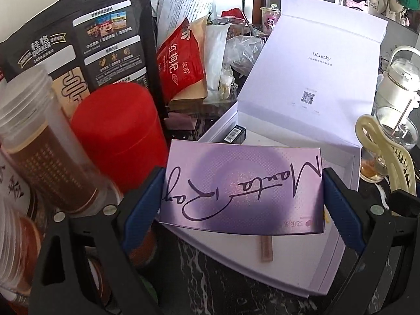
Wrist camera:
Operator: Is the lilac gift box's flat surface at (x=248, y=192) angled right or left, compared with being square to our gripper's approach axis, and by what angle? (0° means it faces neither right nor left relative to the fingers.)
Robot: 1 degree left
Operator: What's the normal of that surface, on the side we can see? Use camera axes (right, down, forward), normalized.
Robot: x=-0.15, y=-0.27, z=-0.95
